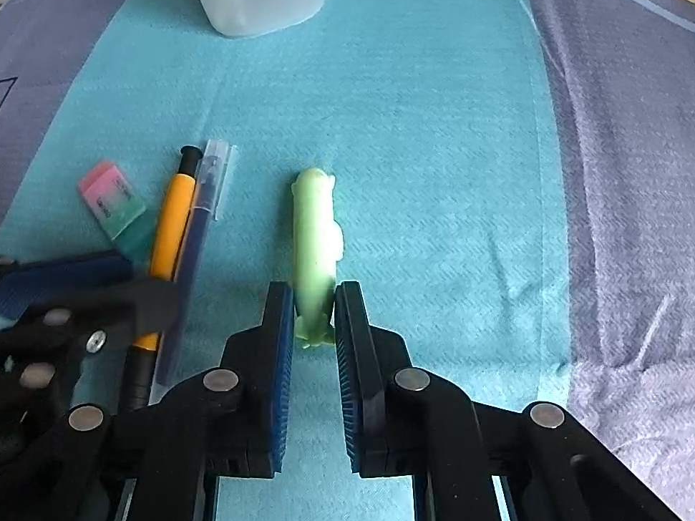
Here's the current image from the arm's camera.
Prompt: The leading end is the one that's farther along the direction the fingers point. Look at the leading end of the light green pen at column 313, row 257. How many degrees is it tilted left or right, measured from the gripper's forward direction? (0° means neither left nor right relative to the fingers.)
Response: left by 2 degrees

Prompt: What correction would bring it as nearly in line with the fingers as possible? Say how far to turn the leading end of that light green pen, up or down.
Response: turn it down by 35 degrees

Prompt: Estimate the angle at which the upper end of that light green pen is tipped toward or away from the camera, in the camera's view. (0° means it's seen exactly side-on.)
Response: away from the camera by 32 degrees

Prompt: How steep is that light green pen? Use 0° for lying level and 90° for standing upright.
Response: 10 degrees

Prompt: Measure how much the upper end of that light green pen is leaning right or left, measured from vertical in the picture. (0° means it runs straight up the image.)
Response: left by 2 degrees

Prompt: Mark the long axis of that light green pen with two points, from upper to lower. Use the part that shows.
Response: column 311, row 167 and column 316, row 346

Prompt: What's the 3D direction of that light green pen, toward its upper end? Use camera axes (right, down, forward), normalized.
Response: [-0.07, -0.86, 0.50]

